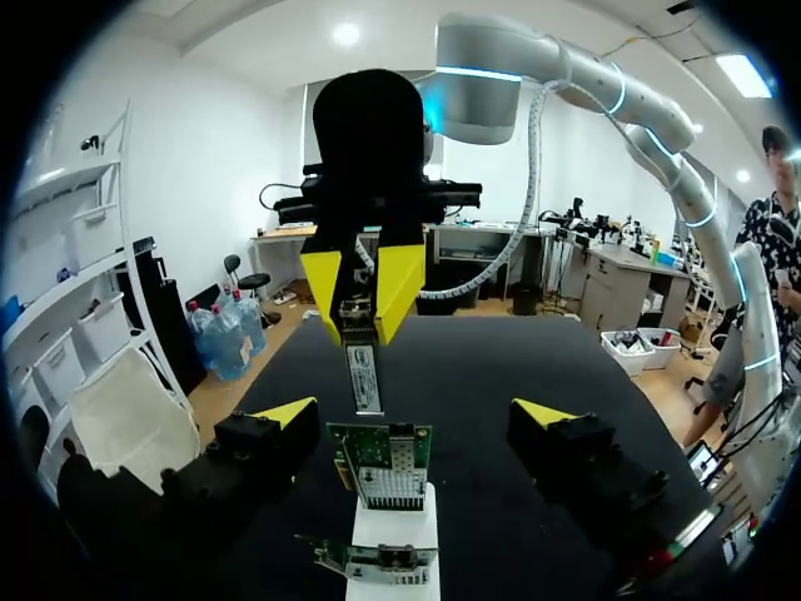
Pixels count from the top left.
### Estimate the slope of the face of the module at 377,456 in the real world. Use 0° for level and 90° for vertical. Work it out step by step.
Normal (right, down, forward): (-0.06, 0.32, -0.95)
Up: (-0.02, -0.92, -0.38)
Result: 86 degrees

